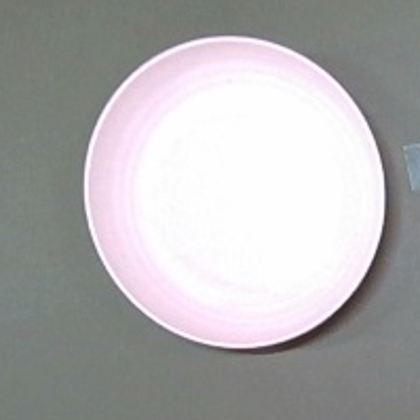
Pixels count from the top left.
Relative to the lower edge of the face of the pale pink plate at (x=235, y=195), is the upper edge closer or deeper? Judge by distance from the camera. deeper
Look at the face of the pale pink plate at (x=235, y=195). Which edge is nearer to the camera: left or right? right
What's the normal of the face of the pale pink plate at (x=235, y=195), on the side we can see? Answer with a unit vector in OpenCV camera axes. x=-0.33, y=-0.14, z=-0.93
